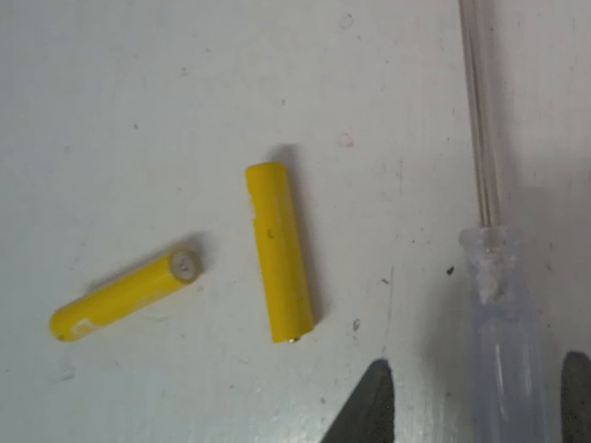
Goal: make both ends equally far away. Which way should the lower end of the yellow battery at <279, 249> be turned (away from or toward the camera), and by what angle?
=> turn it away from the camera by 3 deg
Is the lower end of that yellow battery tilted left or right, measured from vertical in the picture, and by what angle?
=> right by 10 deg
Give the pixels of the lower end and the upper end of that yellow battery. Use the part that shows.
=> <295, 339> and <264, 163>
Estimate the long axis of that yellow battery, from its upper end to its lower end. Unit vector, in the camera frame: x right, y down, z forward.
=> x=0.21, y=0.97, z=-0.09
